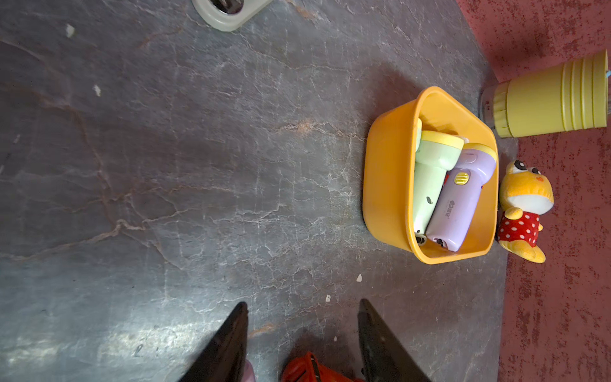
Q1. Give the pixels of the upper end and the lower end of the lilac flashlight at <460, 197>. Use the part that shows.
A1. <482, 144> and <439, 245>

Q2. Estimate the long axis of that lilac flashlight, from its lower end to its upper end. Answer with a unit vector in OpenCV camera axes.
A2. x=0.53, y=-0.82, z=0.21

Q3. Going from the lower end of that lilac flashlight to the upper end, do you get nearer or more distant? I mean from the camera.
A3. More distant

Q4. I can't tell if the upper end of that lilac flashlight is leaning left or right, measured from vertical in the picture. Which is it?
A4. Right

